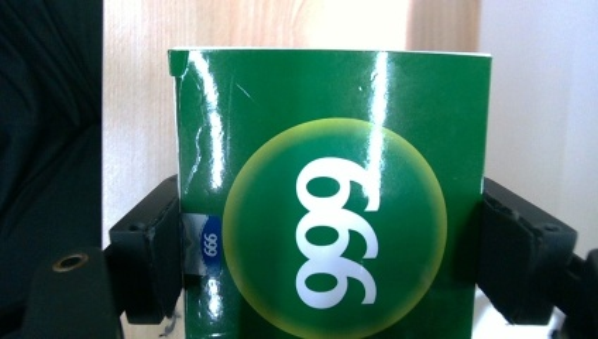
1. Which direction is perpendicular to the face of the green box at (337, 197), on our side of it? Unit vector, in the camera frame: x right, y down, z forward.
[0.03, 0.13, -0.99]
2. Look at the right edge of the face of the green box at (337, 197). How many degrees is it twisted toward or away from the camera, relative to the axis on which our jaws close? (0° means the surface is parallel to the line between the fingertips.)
Away by 1 degree
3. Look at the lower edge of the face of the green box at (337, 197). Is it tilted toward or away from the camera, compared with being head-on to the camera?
Away
